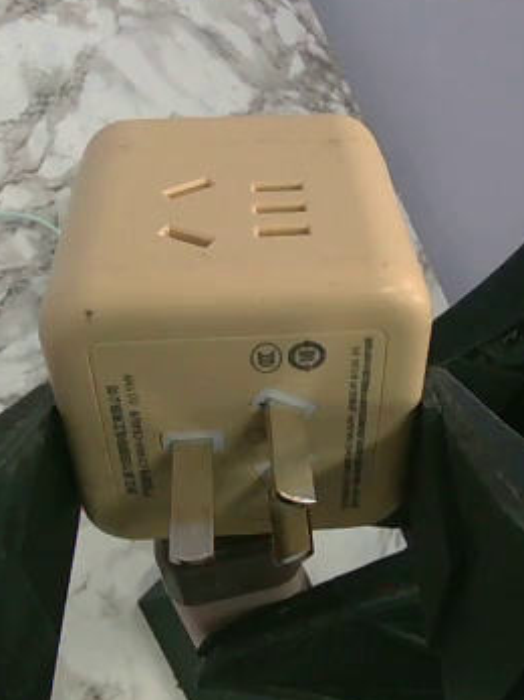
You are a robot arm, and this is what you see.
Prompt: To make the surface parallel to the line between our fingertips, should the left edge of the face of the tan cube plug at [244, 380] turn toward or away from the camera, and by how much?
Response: Turn it 4 degrees away from the camera

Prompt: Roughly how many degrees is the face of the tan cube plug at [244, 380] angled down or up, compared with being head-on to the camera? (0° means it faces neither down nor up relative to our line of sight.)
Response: 42 degrees down

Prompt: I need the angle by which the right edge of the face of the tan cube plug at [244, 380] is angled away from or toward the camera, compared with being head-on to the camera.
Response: 2 degrees away

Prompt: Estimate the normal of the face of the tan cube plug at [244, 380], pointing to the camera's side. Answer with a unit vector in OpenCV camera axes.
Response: (0.04, 0.64, -0.77)

